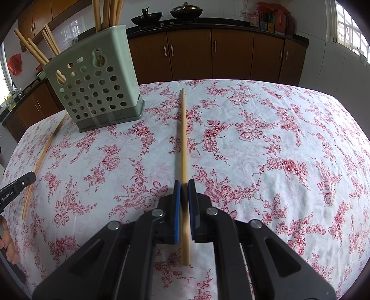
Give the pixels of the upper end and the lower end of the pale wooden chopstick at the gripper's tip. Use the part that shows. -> [183, 88] and [185, 265]
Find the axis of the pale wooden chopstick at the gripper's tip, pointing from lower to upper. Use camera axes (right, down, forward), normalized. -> [-0.01, -0.78, 0.63]
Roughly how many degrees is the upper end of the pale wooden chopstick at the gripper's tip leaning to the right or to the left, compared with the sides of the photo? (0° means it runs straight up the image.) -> 1° left
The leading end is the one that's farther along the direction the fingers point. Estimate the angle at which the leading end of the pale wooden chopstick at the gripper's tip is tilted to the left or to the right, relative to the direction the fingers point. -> 1° left
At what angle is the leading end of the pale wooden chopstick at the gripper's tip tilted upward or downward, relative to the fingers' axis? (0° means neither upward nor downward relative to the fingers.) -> 36° up
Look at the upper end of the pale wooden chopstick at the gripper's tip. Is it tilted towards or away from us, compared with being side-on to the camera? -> away
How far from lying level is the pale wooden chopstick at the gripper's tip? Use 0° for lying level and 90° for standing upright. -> 1°
